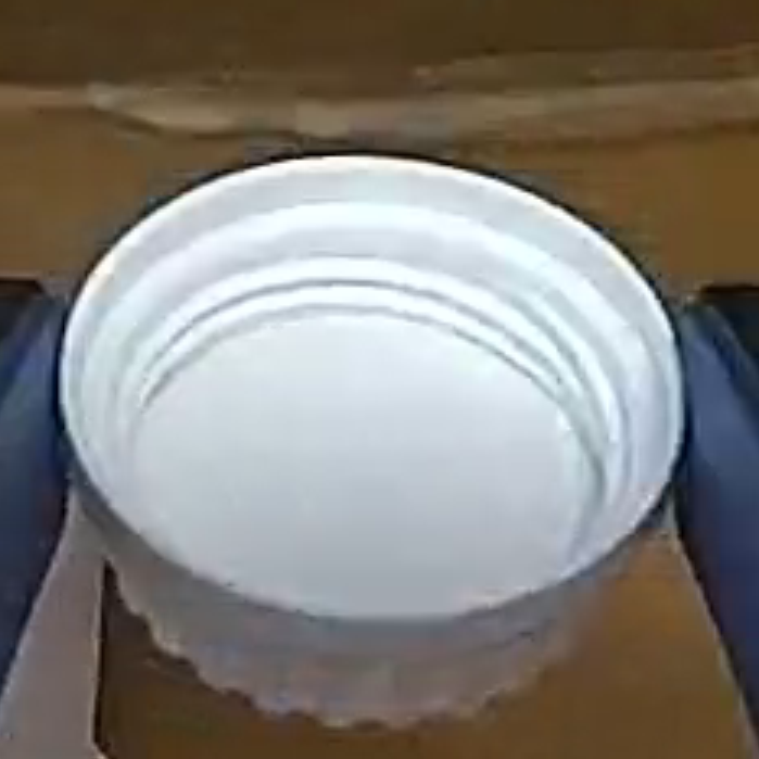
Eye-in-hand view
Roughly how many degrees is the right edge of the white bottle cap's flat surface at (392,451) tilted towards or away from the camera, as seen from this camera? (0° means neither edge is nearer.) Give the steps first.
Normal (right, down, forward): (0.00, -0.48, -0.88)
Result: 0°.
